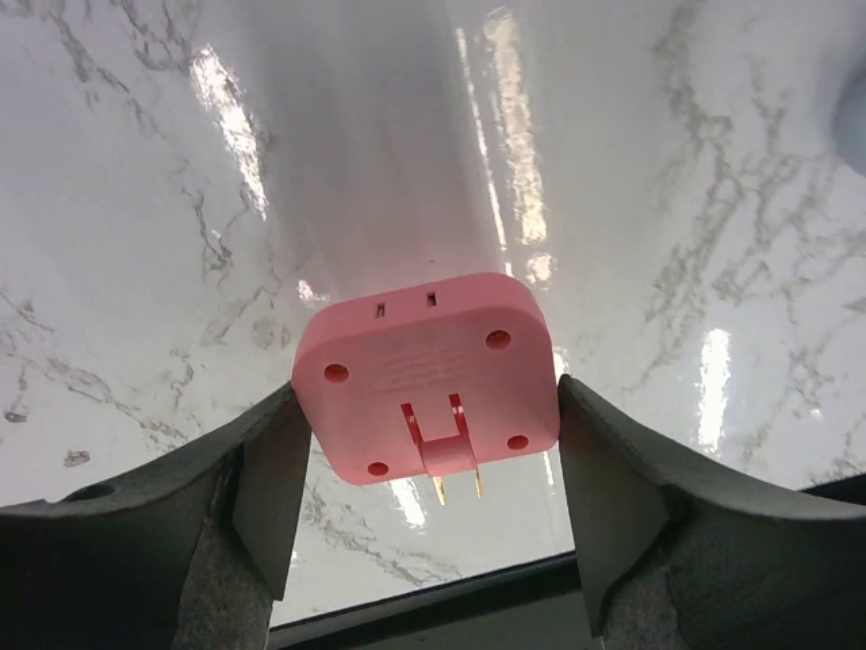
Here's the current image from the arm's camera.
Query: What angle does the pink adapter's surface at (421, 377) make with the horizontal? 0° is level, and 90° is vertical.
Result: 5 degrees
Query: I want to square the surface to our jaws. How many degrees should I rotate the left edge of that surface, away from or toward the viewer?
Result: Turn it 3 degrees away from the viewer
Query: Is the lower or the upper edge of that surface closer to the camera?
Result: Upper
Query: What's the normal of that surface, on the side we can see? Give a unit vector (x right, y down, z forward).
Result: [0.03, 0.53, -0.85]
